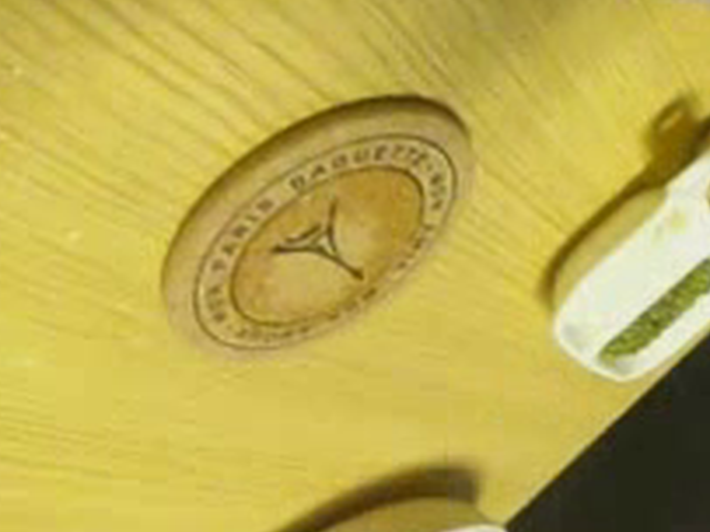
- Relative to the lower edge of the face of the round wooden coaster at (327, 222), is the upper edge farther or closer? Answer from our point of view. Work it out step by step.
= Normal (right, down, forward): x=0.61, y=0.59, z=-0.52
Result: closer
